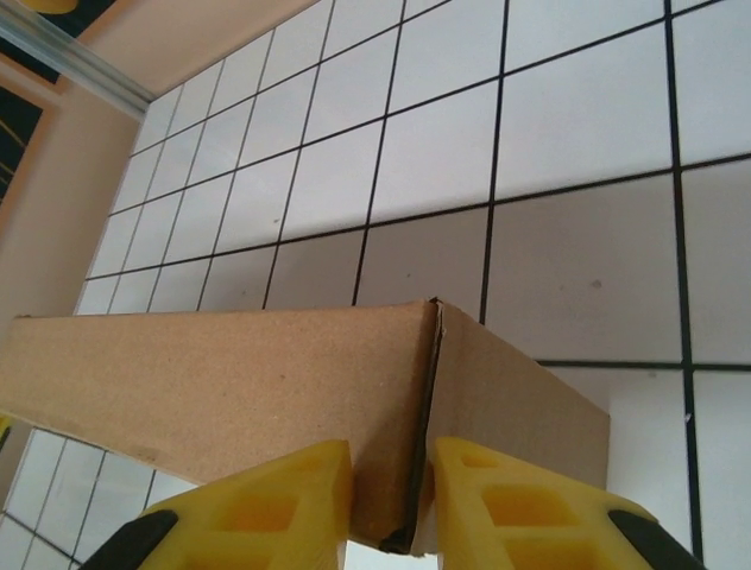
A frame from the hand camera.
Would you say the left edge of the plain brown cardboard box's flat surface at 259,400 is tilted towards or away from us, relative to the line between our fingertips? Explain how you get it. Normal (right, down, forward): x=-0.58, y=-0.37, z=-0.73
Line between the fingertips: x=1.00, y=-0.02, z=-0.02
Result: away from us
